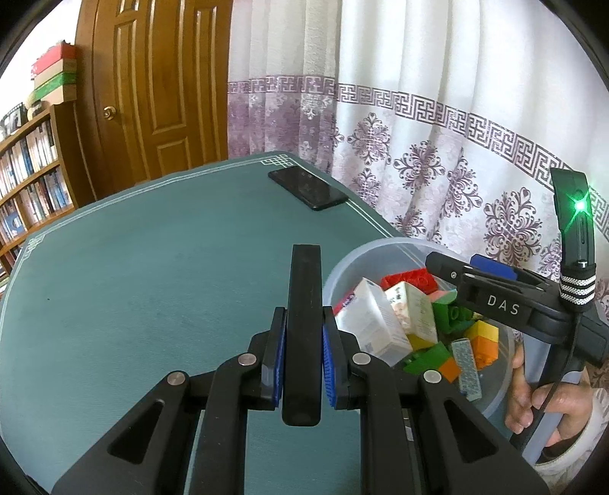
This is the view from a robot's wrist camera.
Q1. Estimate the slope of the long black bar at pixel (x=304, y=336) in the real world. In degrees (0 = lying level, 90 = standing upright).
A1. 6°

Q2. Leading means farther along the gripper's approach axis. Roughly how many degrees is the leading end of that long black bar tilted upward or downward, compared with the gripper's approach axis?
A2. 34° upward

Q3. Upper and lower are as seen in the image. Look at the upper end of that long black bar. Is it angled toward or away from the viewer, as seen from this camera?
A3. Away from the viewer

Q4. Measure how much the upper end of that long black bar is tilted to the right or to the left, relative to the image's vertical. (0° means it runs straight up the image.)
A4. 1° to the right

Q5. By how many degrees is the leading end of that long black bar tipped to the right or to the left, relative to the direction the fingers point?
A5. 2° to the right

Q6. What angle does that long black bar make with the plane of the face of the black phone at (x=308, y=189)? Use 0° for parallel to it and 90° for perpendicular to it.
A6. 6°

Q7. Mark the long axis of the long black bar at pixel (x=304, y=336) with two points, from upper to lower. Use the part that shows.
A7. (x=305, y=244) and (x=302, y=426)

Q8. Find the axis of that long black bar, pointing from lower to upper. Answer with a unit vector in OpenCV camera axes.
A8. [0.01, -0.74, 0.68]

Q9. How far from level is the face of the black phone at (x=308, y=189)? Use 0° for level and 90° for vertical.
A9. 1°

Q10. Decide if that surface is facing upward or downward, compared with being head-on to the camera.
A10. Upward

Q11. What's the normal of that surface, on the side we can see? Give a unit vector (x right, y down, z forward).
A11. [0.05, -0.75, -0.66]

